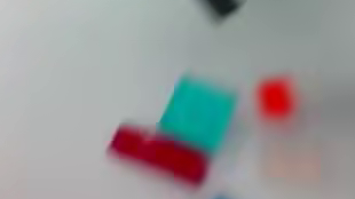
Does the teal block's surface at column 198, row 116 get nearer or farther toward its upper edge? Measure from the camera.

farther

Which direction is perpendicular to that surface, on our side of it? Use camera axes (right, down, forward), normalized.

x=0.00, y=-0.40, z=-0.91

